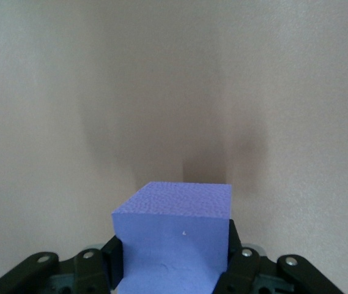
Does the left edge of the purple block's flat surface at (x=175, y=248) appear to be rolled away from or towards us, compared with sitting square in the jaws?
away
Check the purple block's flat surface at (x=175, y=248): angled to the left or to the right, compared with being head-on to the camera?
left
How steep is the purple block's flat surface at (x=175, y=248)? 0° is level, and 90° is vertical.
5 degrees
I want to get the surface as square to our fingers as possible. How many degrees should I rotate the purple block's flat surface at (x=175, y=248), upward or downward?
turn it up by 5 degrees
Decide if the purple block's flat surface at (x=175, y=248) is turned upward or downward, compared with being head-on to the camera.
down
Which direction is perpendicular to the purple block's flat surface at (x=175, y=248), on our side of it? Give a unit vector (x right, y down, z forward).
(-0.23, 0.17, -0.96)
